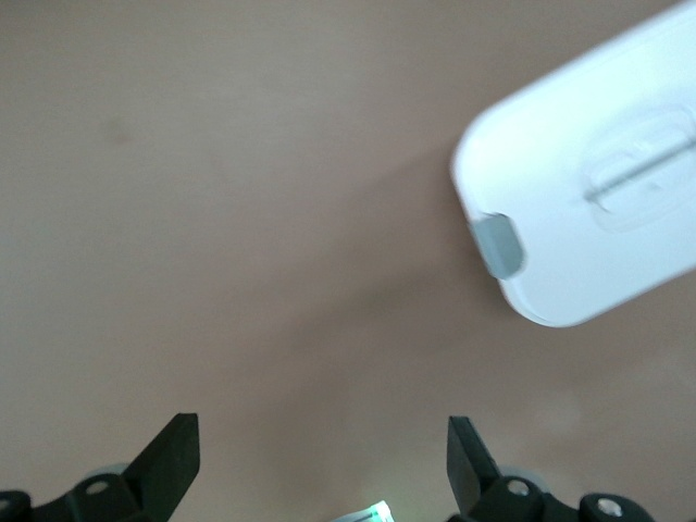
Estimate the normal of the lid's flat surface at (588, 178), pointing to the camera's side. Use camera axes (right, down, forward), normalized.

[0.06, 0.23, -0.97]

